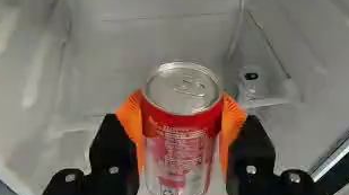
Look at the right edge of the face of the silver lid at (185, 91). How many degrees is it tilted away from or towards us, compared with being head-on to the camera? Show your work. Normal (right, down, forward): x=0.02, y=-0.68, z=-0.74
Result: Away by 4 degrees.
